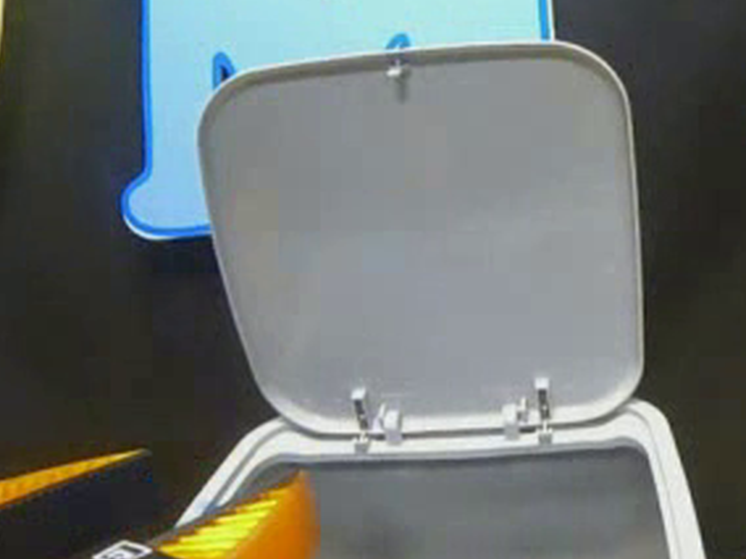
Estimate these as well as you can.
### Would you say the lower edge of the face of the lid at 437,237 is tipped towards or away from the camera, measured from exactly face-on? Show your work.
Normal (right, down, forward): x=-0.22, y=0.38, z=-0.90
Result: Away from the camera.

